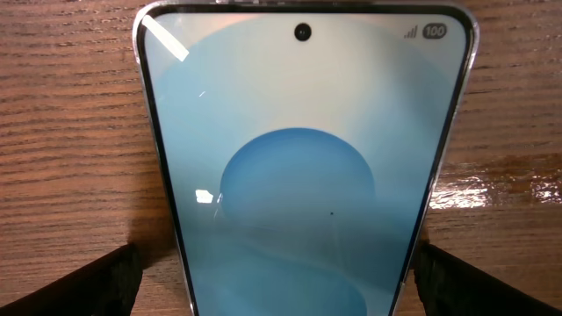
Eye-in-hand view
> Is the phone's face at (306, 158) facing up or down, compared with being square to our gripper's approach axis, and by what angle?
0 degrees
